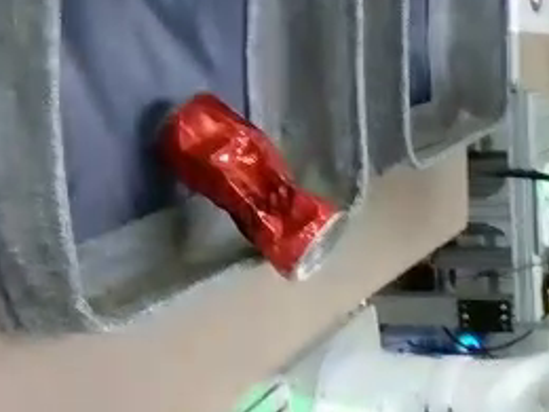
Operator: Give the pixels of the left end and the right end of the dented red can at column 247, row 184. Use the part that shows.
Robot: column 172, row 109 and column 323, row 258
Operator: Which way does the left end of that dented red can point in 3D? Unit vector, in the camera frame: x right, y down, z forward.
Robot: x=-0.69, y=-0.65, z=0.33
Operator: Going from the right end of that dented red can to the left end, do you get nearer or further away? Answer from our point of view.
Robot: further away
